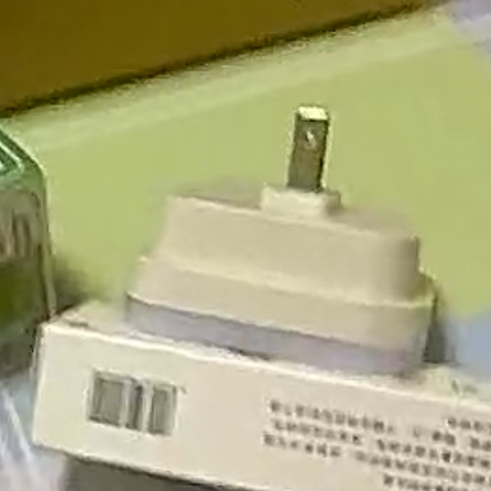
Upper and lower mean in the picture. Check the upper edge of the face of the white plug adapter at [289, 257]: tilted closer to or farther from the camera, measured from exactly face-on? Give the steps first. Normal (right, down, forward): (-0.10, -0.27, -0.96)
Result: farther
